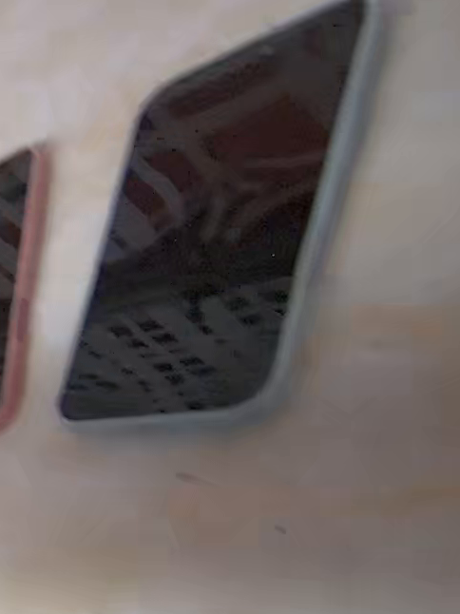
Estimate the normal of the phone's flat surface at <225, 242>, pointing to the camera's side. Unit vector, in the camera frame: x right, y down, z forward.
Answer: x=-0.37, y=-0.49, z=-0.79
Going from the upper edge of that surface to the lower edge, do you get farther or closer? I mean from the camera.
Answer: closer
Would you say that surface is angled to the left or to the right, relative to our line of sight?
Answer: left
